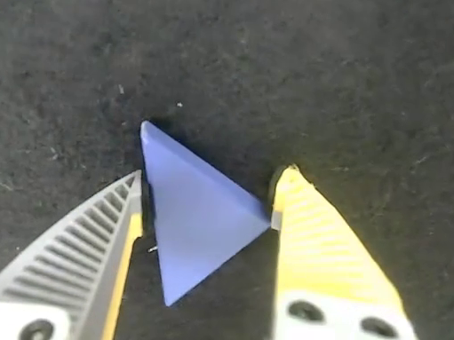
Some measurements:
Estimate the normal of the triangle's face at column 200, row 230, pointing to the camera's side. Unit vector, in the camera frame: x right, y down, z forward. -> (0.05, 0.50, -0.86)
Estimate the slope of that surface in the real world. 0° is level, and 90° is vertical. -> 4°
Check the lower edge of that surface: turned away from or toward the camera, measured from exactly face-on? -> away from the camera
